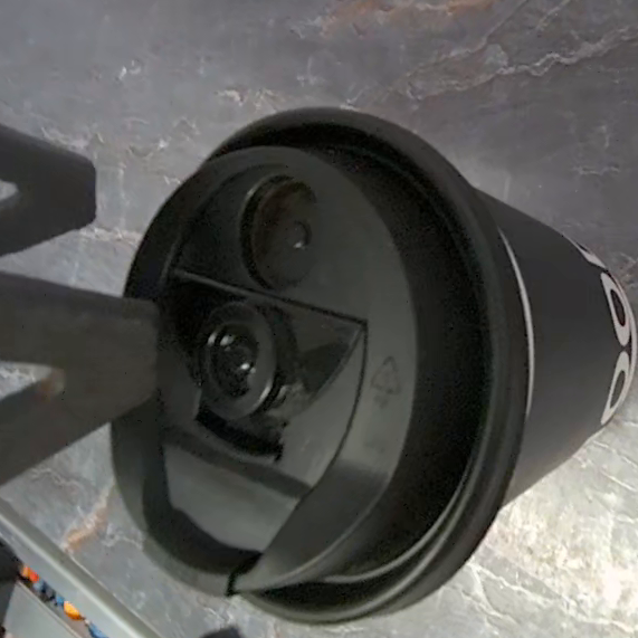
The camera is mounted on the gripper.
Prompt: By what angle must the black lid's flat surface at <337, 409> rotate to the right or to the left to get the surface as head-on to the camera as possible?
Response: Turn it 37 degrees to the right.

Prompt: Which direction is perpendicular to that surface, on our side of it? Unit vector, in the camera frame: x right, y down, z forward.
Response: (-0.62, 0.01, -0.79)

